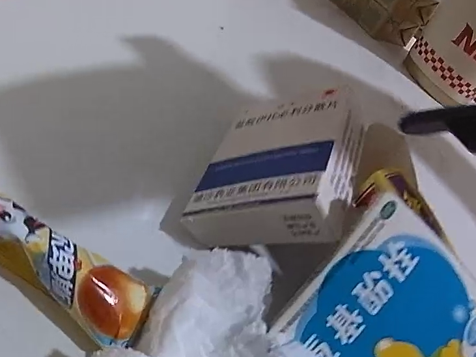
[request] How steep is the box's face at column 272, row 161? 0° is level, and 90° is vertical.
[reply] 55°
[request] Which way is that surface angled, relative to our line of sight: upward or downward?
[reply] up
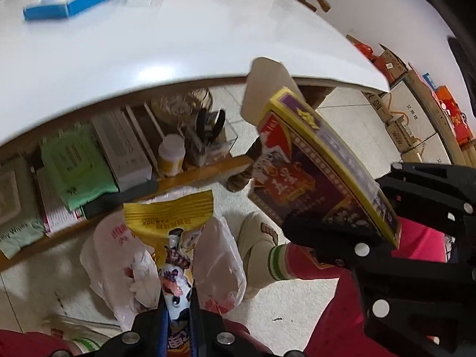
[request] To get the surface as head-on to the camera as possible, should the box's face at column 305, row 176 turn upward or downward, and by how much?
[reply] turn it 36° up
